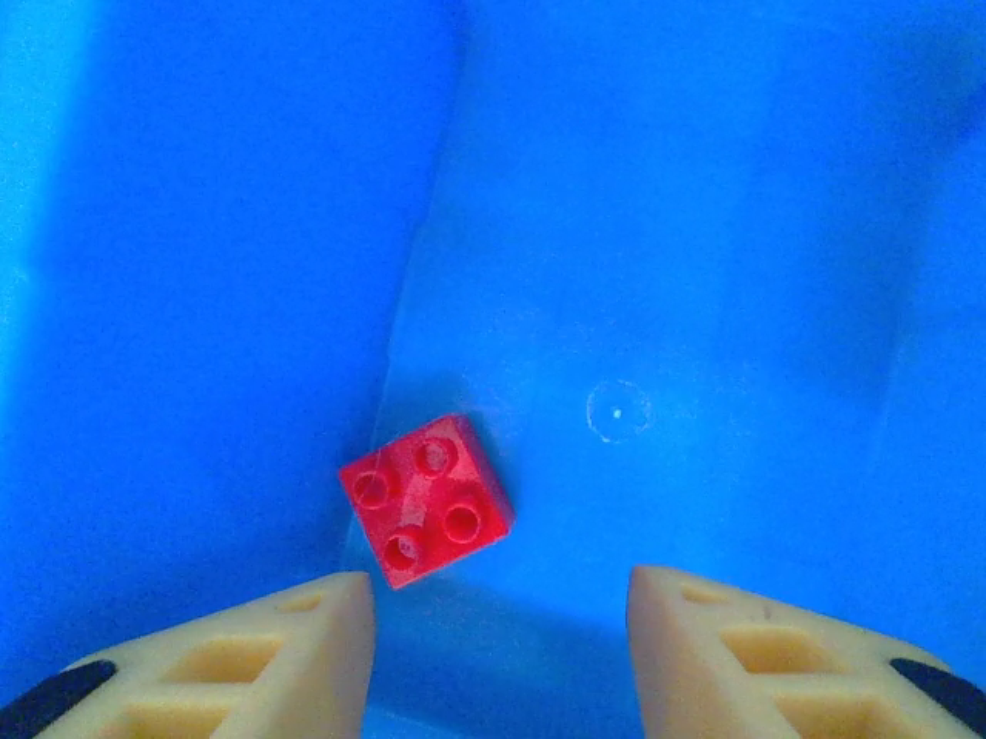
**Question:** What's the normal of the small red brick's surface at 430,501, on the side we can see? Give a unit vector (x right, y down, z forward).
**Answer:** [-0.09, -0.04, -0.99]

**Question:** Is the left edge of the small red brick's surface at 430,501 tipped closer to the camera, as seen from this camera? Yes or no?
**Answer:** no

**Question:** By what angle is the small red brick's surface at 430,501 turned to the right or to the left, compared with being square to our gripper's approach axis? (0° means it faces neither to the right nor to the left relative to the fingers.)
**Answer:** 6° to the left

